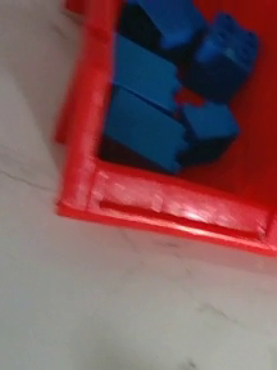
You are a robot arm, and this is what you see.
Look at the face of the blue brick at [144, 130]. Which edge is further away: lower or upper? The upper edge
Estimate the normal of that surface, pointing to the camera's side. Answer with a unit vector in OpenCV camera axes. x=0.34, y=-0.45, z=-0.82
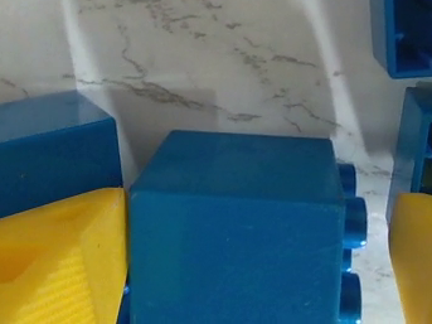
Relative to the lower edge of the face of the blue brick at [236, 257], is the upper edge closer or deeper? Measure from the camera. Closer
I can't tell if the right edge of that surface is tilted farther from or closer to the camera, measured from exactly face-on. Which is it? Closer to the camera
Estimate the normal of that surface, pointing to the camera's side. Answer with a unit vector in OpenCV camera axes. x=-0.17, y=0.31, z=-0.94
